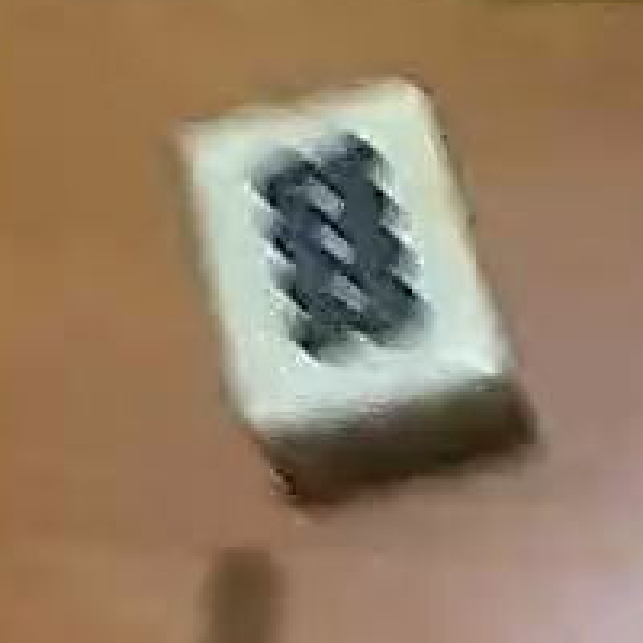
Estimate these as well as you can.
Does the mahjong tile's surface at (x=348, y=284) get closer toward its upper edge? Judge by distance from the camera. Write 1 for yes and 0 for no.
0
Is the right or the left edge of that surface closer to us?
the right edge
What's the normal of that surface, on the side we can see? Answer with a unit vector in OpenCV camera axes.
[-0.24, -0.39, -0.89]
